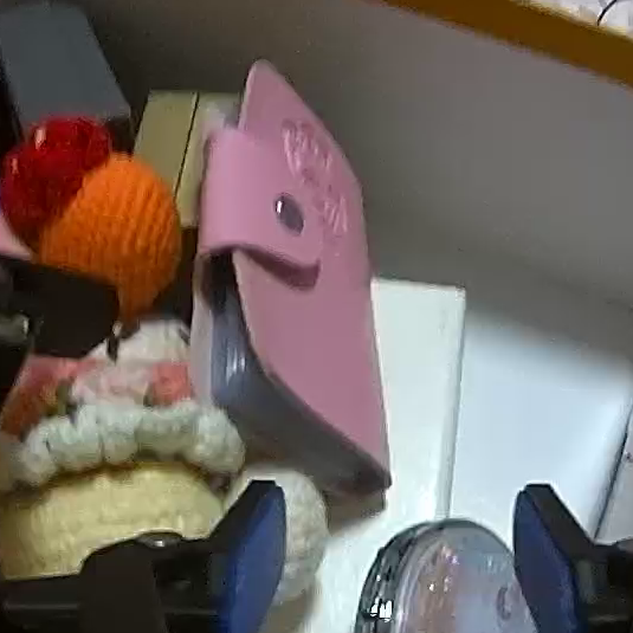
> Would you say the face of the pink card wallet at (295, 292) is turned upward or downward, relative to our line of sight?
upward
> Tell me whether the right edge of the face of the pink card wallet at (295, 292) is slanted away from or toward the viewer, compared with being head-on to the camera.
away from the viewer
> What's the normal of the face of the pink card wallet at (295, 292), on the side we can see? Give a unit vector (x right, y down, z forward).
x=0.85, y=-0.30, z=-0.44
